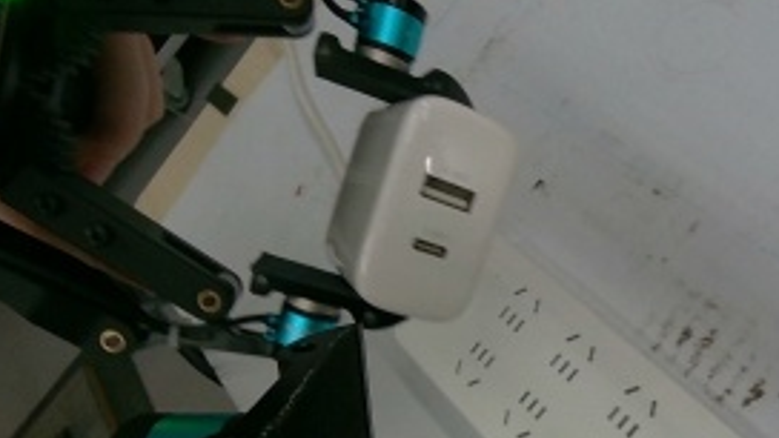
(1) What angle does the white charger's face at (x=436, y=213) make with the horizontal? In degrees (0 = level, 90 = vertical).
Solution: 53°
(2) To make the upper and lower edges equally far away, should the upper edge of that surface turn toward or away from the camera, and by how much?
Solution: turn it away from the camera by 7°
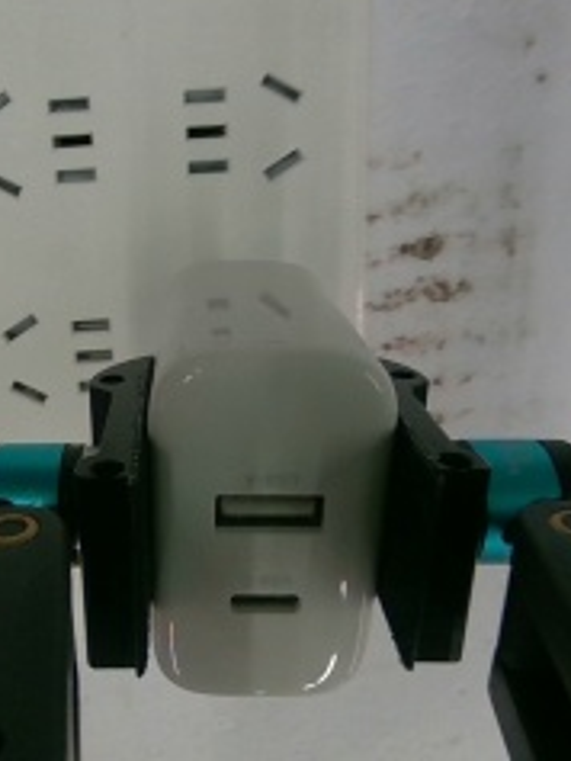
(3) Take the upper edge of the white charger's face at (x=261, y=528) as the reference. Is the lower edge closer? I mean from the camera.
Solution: no
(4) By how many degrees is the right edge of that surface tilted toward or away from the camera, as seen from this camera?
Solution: away by 7°
